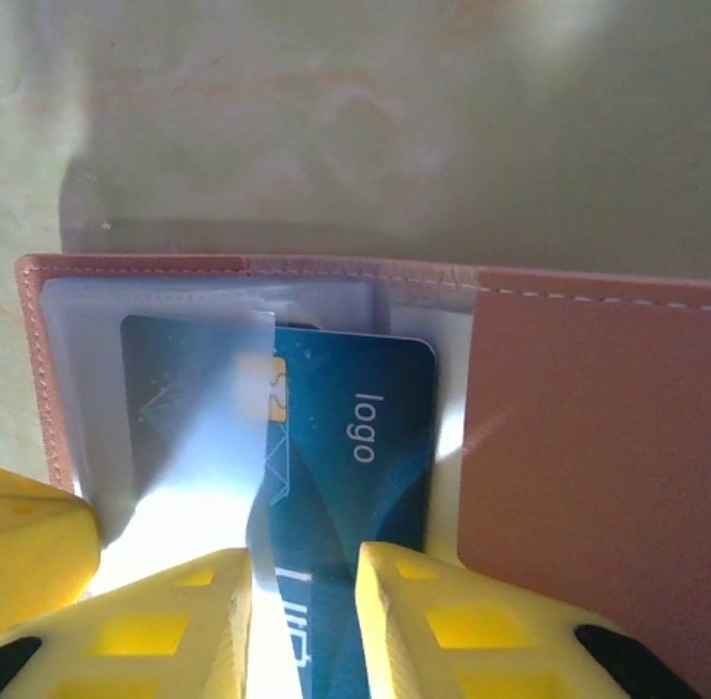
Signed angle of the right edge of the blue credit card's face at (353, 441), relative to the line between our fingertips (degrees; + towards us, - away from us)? 27
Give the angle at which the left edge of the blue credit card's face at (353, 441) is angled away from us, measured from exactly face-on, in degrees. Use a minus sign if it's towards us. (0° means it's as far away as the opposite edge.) 24
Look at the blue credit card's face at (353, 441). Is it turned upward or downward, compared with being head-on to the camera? Downward.
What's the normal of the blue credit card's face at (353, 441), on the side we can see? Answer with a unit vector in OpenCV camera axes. [-0.37, 0.20, -0.91]
